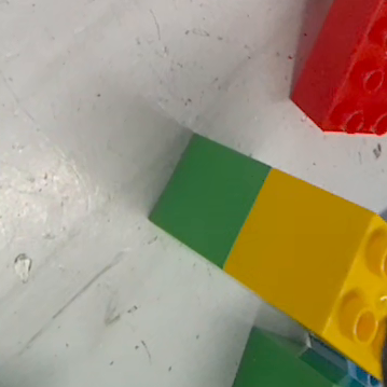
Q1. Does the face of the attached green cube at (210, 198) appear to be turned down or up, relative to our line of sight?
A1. Up

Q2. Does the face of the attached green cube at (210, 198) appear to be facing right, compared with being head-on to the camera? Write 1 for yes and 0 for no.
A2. 0

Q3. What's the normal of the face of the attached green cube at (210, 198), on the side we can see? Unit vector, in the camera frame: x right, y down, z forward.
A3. (-0.62, -0.43, -0.66)

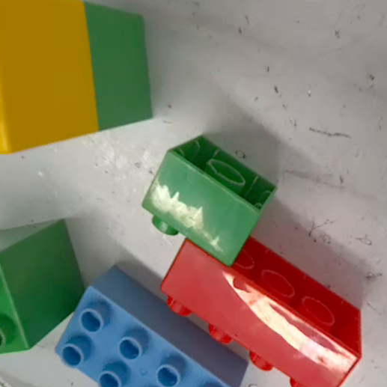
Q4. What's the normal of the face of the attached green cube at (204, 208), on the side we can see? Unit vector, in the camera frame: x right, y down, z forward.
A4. (-0.28, 0.17, -0.95)

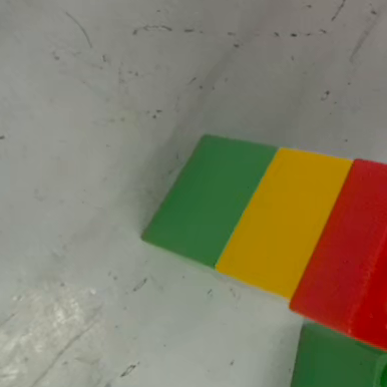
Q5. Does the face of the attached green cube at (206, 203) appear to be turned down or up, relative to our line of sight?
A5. Up

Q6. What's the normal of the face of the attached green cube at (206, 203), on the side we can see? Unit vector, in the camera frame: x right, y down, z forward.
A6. (-0.80, -0.41, -0.44)

